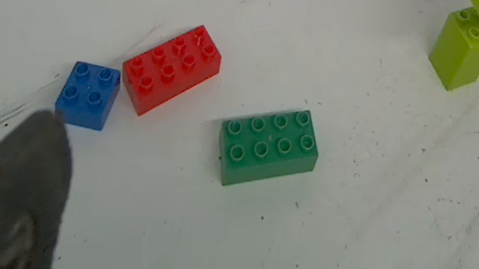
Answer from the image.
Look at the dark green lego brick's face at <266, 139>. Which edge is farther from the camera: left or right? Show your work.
Normal (right, down, forward): (0.11, -0.40, -0.91)
Result: right
